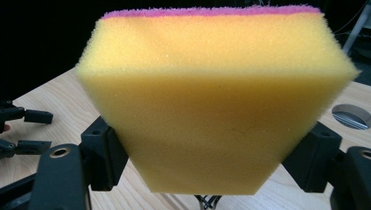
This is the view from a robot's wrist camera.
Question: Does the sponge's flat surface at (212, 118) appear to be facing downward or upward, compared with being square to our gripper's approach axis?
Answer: down

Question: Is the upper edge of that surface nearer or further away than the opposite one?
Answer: nearer

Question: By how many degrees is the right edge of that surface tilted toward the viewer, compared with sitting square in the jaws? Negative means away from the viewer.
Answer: 4

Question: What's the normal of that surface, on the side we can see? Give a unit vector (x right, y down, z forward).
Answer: (-0.07, 0.77, -0.63)

